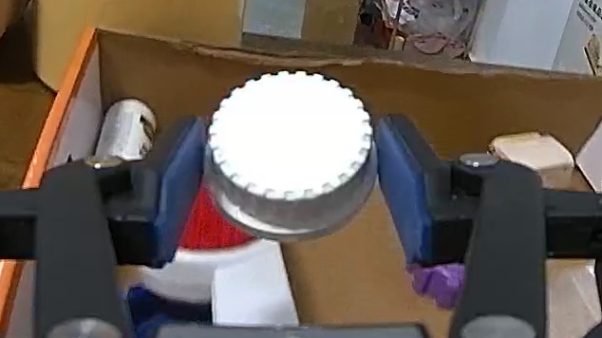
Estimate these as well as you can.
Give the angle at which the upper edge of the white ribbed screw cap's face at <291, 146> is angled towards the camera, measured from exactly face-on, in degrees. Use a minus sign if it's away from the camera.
-41
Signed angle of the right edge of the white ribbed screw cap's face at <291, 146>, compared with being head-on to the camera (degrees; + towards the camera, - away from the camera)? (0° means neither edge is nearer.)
3
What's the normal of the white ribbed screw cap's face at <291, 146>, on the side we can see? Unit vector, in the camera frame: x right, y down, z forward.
(-0.03, -0.63, -0.78)
